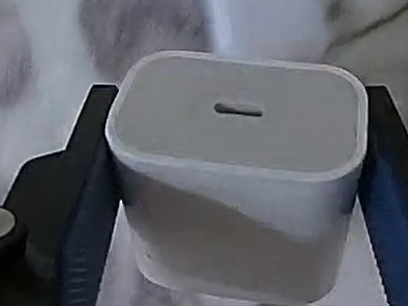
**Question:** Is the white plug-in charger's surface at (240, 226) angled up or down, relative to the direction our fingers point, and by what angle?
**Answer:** Down by 15 degrees

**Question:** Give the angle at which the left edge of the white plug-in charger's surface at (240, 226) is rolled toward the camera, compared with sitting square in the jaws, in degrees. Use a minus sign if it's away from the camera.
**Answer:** -8

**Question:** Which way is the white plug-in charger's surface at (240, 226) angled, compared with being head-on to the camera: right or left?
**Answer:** Left

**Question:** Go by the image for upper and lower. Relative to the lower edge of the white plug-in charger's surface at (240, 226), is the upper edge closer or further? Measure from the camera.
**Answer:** Closer

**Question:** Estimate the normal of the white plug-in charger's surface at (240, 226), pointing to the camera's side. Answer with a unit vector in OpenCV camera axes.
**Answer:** [-0.16, 0.75, -0.65]

